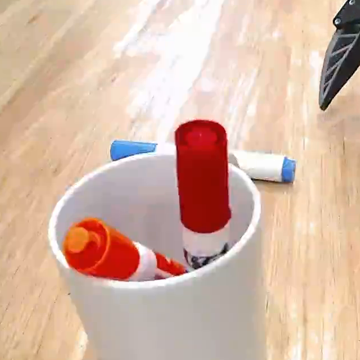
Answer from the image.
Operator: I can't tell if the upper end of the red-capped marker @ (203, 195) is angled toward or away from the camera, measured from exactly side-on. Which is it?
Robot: toward
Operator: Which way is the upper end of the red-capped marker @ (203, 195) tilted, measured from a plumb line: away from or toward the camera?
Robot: toward
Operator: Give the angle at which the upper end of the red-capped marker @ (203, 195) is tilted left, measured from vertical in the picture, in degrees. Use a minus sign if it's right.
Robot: 4
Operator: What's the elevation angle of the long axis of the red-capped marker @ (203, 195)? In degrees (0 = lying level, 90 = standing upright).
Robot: 77 degrees
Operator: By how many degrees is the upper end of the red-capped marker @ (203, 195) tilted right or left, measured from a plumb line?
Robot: 2 degrees right
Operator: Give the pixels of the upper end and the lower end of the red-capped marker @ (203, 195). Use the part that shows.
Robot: (199, 120) and (209, 268)
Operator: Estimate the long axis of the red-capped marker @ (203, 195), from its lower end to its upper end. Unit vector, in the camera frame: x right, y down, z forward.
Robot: x=-0.07, y=-0.67, z=-0.74
